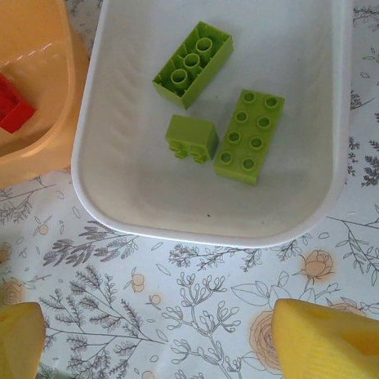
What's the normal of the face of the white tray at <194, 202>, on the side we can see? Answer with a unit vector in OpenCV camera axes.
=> [-0.18, -0.23, -0.96]
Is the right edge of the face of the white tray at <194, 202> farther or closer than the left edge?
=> closer
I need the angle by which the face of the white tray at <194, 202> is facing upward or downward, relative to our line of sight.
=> 11° up
